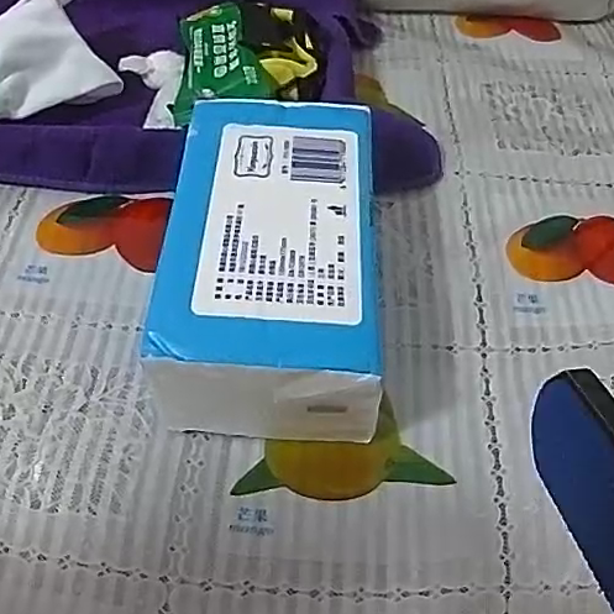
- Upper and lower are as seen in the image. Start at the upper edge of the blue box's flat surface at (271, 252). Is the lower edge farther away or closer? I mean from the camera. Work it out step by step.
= Normal (right, down, forward): x=0.04, y=-0.61, z=-0.79
Result: closer
